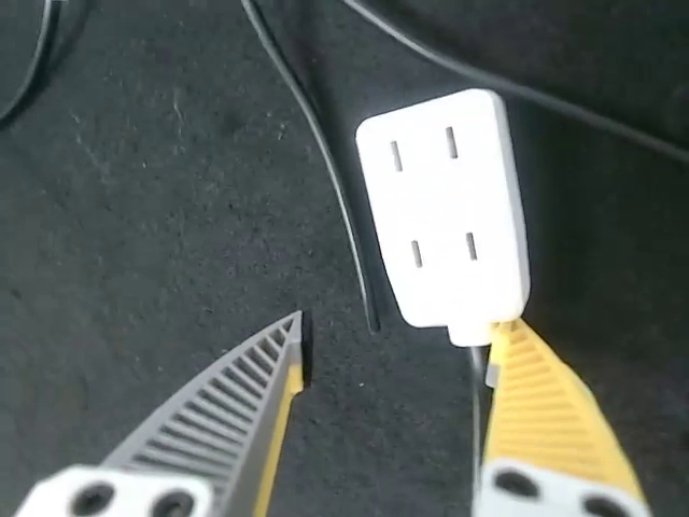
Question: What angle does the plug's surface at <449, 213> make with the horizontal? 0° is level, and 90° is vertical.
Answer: 4°

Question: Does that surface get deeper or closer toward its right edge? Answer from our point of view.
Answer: closer

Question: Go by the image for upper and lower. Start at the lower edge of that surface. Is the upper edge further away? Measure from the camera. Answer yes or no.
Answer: no

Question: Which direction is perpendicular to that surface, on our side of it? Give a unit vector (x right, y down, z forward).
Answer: x=-0.40, y=0.23, z=-0.89

